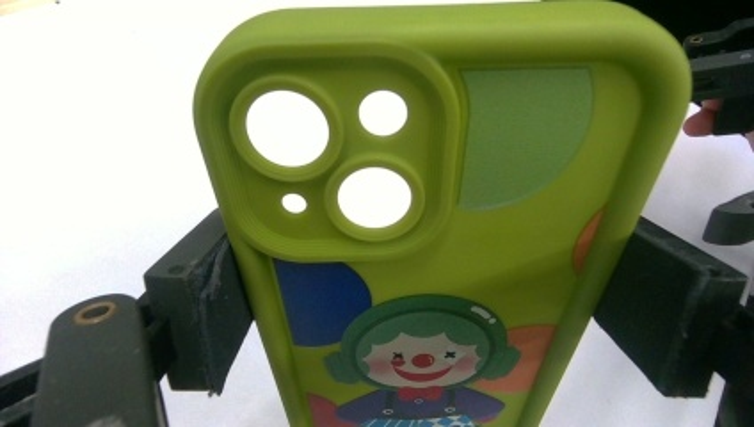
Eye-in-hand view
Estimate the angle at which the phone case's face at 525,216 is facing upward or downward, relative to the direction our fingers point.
Downward by 13 degrees

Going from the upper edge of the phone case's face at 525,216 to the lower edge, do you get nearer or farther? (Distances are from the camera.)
Farther

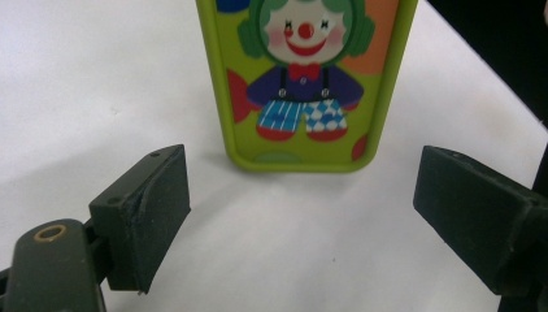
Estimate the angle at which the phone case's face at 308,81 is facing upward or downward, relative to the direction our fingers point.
Downward by 22 degrees

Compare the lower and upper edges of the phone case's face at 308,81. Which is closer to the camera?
The upper edge

